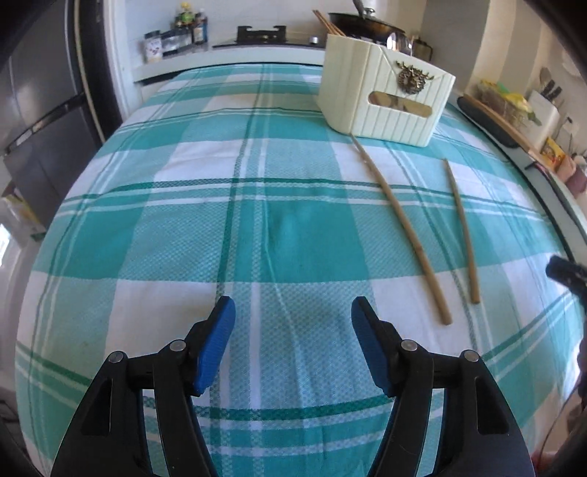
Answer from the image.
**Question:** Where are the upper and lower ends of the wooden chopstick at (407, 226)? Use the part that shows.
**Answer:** (350, 134) and (448, 325)

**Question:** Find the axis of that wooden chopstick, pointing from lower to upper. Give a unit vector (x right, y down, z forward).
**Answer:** (-0.17, -0.81, 0.56)

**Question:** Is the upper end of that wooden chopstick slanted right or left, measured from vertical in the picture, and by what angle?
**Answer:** 27° left

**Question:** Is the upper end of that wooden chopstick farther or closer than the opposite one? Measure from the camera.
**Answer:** Farther

